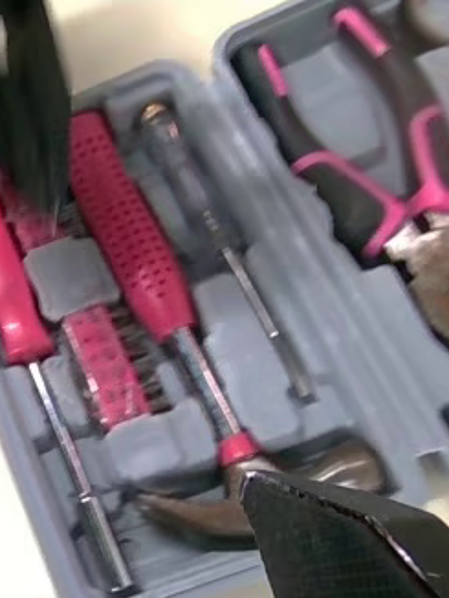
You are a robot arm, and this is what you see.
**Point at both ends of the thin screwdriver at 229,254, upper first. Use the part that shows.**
144,108 and 313,400

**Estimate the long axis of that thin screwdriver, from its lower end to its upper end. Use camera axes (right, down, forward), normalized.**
(-0.44, -0.79, 0.42)

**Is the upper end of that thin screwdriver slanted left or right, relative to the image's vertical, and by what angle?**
left by 30°

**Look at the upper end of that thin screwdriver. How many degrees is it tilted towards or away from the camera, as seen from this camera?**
away by 29°

